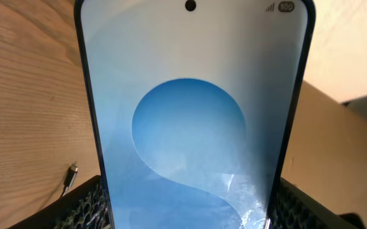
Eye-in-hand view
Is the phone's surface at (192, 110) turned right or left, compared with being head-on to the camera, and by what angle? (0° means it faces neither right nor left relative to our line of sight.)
Left by 2 deg.

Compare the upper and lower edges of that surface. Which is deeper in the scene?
Lower.

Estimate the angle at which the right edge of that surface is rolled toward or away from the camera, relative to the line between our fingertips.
Toward by 2 deg.

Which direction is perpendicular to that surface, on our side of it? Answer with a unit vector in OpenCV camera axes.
[-0.07, 0.35, -0.94]

